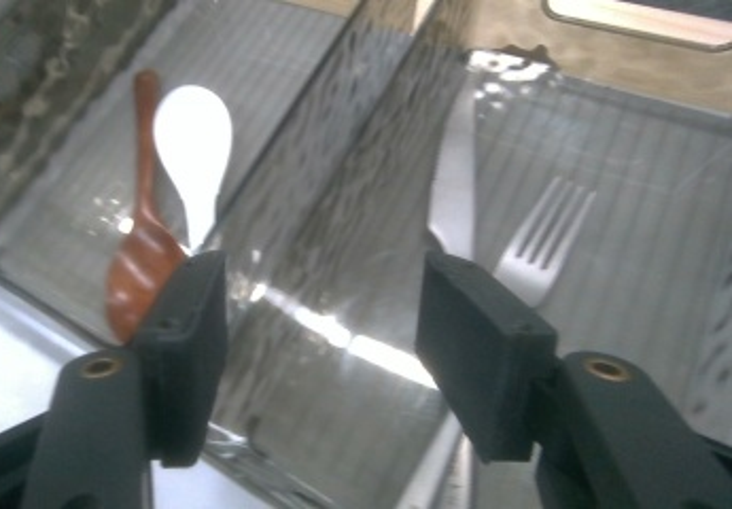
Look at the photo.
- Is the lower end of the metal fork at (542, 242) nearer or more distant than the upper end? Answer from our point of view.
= nearer
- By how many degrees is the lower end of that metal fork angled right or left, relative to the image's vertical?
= 30° left
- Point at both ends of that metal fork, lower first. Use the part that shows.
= (511, 296) and (576, 183)
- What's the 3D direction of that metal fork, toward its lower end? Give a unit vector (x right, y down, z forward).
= x=-0.53, y=0.76, z=-0.38
